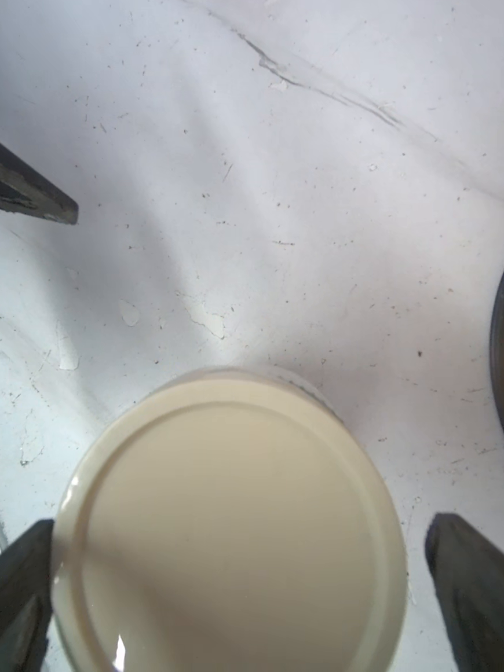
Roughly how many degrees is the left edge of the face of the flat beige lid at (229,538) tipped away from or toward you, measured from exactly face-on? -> 7 degrees away from me
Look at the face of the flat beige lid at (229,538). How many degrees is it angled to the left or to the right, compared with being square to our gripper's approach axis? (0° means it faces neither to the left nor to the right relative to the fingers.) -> 5 degrees to the left
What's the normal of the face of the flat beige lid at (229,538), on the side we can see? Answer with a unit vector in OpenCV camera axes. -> (-0.06, -0.01, -1.00)
